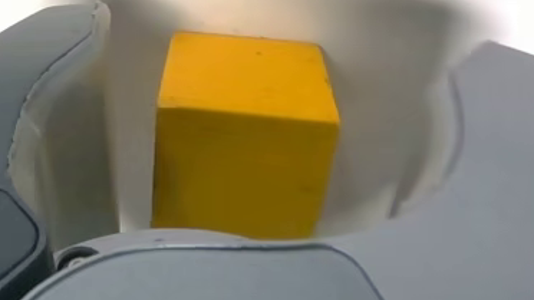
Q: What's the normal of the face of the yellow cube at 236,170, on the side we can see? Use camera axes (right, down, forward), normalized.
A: [0.09, 0.53, -0.84]
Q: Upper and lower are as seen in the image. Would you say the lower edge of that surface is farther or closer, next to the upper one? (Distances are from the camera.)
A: Farther
